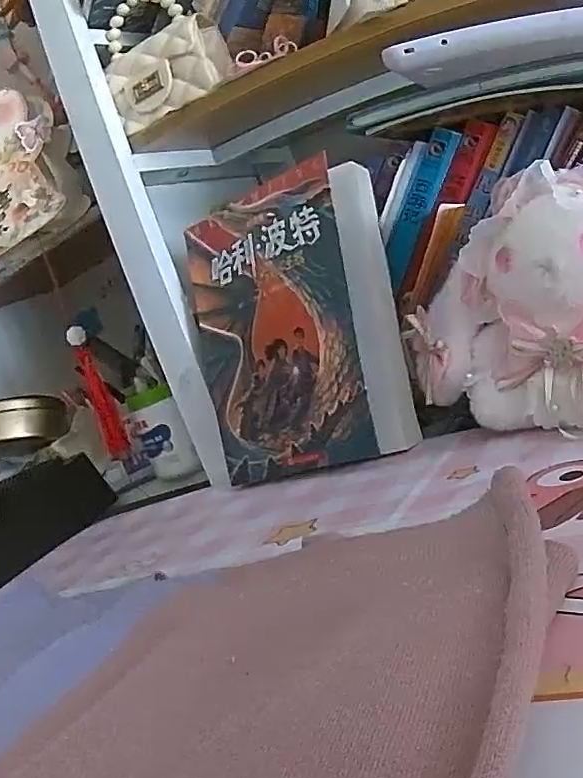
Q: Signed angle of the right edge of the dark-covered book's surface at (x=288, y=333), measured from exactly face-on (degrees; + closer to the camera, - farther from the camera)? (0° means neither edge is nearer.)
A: 46
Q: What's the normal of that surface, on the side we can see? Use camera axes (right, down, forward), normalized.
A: [-0.71, 0.08, -0.70]
